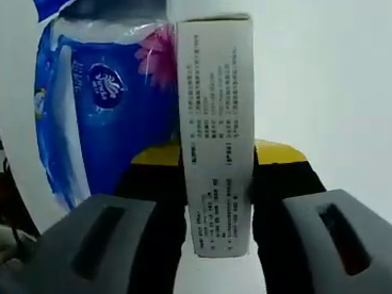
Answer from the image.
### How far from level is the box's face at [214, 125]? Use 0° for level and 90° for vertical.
6 deg.

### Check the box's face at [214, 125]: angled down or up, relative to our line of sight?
Down.

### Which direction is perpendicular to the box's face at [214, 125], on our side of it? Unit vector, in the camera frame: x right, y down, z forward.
(-0.11, 0.32, -0.94)

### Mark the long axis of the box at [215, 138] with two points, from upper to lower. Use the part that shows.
[211, 16] and [220, 257]

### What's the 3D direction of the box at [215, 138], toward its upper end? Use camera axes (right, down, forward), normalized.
(-0.04, -0.95, -0.31)

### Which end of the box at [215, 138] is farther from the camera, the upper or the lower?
Lower.

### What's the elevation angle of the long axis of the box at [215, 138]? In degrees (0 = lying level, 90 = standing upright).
6 deg.

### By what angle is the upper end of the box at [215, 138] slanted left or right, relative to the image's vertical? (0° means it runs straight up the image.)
2 deg left.

